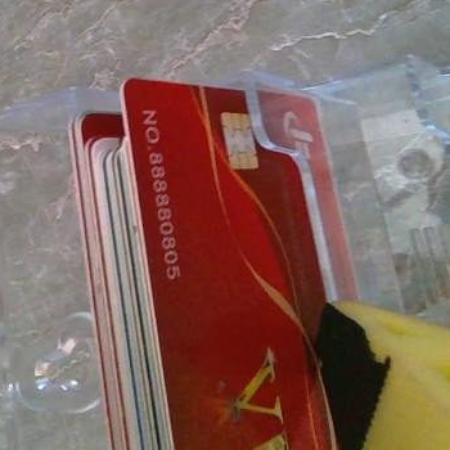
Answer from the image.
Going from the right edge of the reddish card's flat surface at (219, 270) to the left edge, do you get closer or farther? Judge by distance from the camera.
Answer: closer
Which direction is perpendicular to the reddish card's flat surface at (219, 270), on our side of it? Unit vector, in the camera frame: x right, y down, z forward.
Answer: [0.66, -0.09, -0.75]
